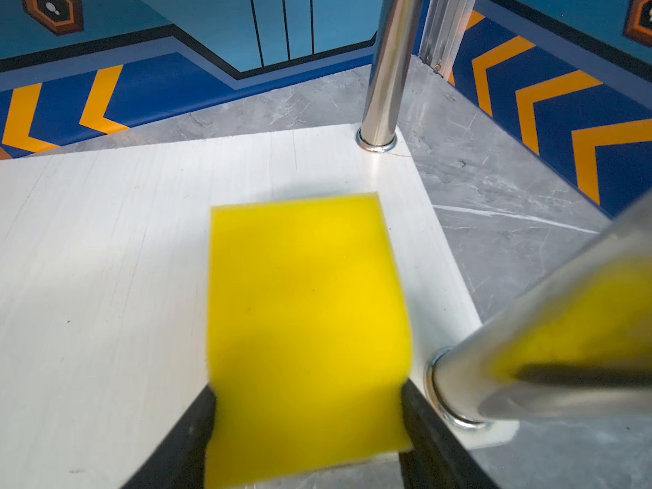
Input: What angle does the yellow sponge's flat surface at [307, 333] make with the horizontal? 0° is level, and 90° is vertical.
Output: 5°
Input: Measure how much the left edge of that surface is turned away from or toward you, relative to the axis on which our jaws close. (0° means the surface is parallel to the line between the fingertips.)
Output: toward by 2°
